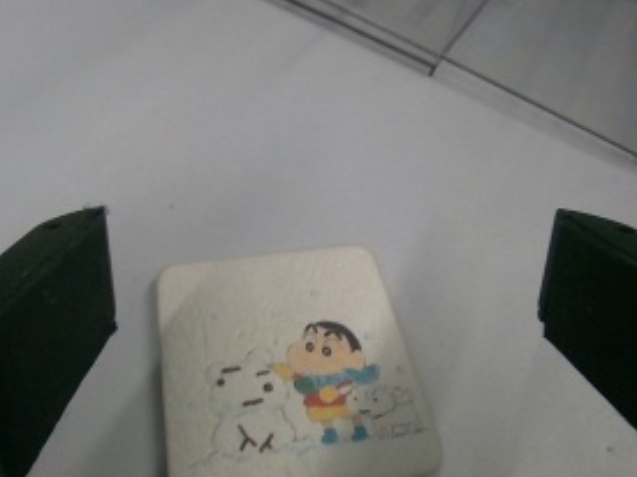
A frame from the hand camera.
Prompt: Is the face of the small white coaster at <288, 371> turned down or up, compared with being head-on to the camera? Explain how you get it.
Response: Normal (right, down, forward): (0.17, -0.55, -0.82)
Result: Up

